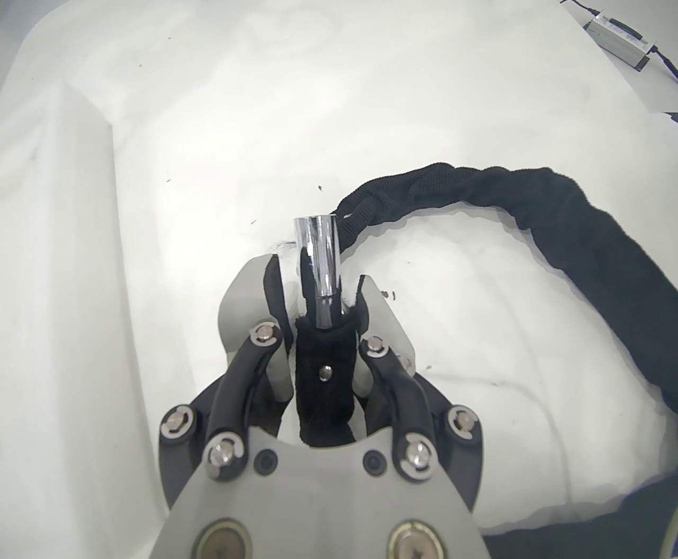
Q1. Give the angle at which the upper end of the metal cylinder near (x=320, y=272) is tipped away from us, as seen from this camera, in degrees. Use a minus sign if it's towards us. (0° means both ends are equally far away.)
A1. 3

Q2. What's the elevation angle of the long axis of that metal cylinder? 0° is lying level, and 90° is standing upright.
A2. 15°.

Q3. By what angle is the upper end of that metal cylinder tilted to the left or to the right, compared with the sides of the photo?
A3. 7° left.

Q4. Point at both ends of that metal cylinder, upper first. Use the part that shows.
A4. (x=313, y=216) and (x=326, y=328)

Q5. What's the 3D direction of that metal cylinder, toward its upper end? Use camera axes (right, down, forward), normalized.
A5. [-0.12, -0.99, 0.01]

